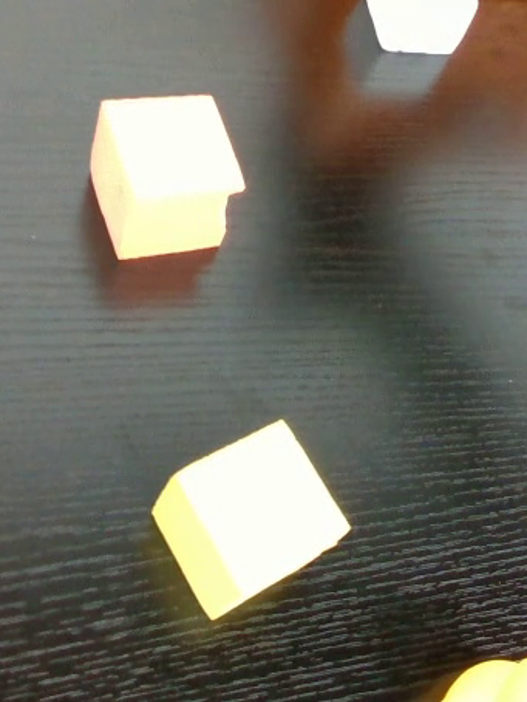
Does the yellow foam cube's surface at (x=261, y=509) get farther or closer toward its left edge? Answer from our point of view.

closer

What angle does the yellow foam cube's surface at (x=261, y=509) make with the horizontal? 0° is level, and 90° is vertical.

1 deg

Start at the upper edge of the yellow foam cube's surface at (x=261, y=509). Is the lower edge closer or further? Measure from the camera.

closer

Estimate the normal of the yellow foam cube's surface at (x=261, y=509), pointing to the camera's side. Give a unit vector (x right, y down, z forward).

x=0.26, y=-0.46, z=-0.85

